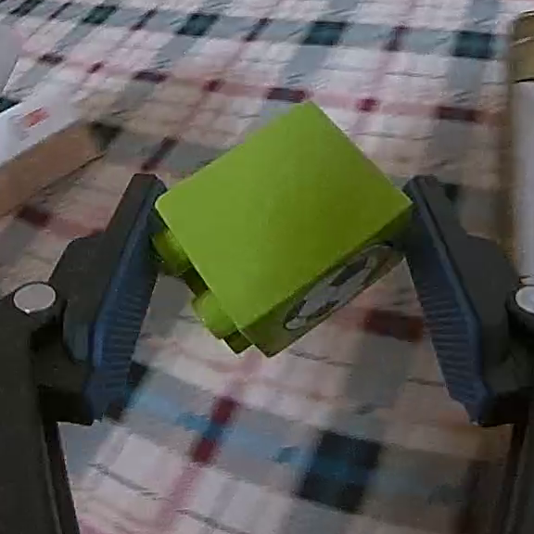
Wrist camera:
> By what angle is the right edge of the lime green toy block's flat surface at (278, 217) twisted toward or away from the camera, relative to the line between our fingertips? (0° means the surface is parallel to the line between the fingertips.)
6 deg toward the camera.
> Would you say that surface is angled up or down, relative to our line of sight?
Up.
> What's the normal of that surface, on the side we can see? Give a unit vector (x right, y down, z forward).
(-0.13, -0.28, -0.95)
